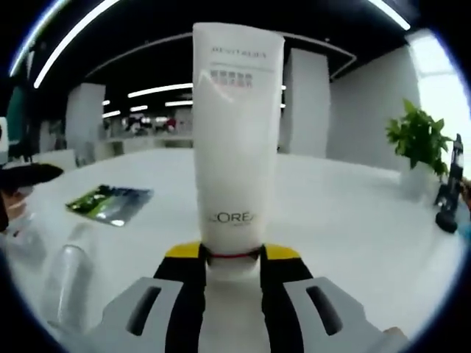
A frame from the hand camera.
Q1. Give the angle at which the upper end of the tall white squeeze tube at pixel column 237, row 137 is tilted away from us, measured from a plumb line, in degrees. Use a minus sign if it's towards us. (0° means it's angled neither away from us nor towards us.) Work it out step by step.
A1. Ends: upper column 240, row 21; lower column 233, row 256
Axis, lower to upper (right, down, forward): (0.03, -0.97, -0.25)
Up: (0.05, -0.96, -0.28)
Result: 2

